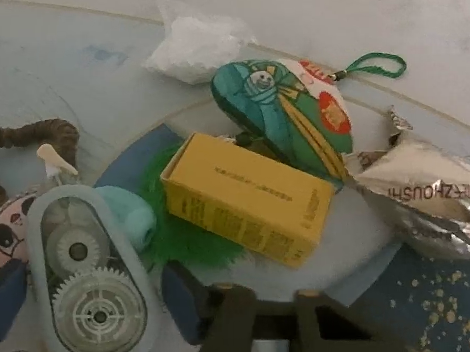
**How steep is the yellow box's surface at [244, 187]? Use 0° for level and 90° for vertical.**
1°

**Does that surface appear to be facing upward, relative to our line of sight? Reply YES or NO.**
YES

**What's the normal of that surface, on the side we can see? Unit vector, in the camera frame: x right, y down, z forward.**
(0.08, -0.50, -0.86)

